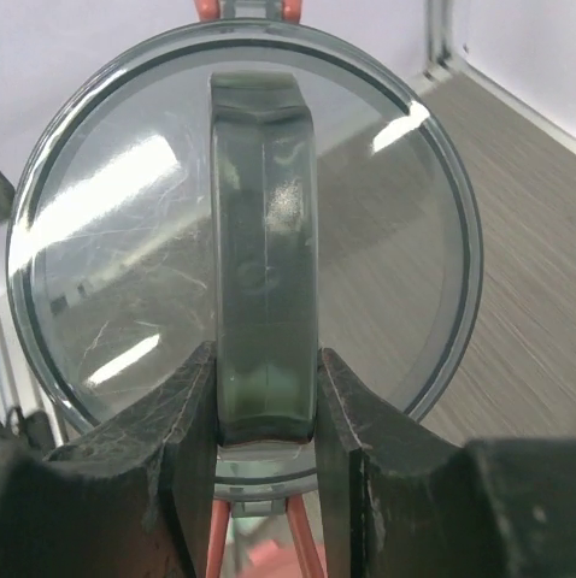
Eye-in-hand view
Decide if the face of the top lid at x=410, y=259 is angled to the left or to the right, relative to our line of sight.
right

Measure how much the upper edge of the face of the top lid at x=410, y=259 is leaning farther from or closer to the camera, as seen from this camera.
closer by 8 degrees

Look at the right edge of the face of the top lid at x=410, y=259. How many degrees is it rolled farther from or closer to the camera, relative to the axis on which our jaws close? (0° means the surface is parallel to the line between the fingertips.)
farther by 3 degrees

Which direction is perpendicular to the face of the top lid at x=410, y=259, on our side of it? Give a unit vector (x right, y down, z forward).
x=0.08, y=0.19, z=-0.98

